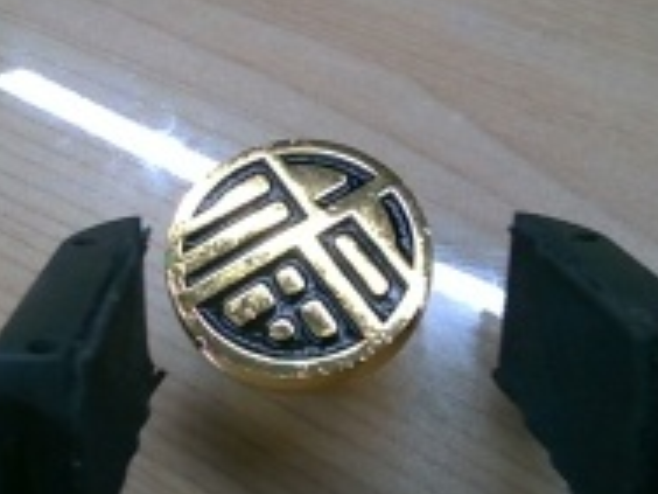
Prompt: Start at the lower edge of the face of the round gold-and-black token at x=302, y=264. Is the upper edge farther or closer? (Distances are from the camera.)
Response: farther

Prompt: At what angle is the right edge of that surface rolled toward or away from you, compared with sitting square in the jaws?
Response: toward by 9 deg

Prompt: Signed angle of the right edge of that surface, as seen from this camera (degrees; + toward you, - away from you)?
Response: 7

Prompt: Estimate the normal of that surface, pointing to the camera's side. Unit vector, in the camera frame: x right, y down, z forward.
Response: [-0.08, -0.42, -0.90]

